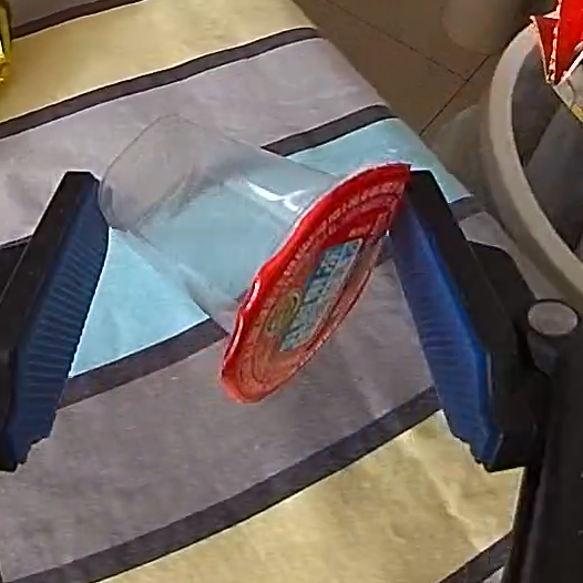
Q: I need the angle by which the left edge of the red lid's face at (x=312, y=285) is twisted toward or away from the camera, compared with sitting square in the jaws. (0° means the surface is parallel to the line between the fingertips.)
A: toward by 44 deg
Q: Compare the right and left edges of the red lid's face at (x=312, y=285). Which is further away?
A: right
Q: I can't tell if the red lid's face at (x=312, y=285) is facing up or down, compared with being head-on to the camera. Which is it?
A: down
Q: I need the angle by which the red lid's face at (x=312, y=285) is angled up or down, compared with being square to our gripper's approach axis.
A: down by 12 deg
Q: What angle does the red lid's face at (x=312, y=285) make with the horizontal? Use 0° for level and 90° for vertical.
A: 80 deg
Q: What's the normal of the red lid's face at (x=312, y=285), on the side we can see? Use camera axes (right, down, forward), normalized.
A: (0.73, 0.56, -0.40)
